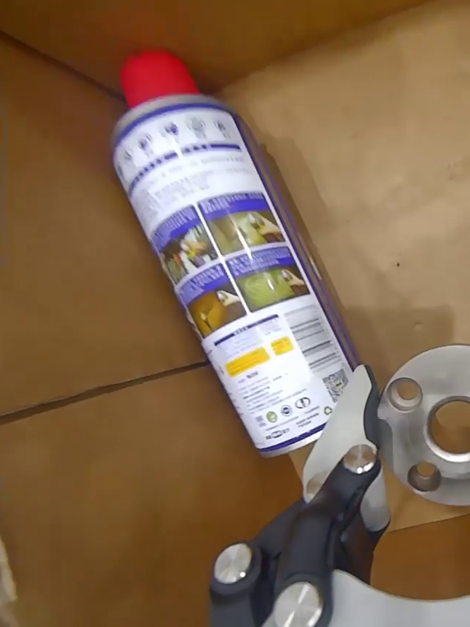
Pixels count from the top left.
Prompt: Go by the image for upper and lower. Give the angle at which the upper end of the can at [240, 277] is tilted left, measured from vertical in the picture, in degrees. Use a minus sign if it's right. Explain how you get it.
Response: Ends: upper [147, 52]; lower [316, 441]
Result: 23

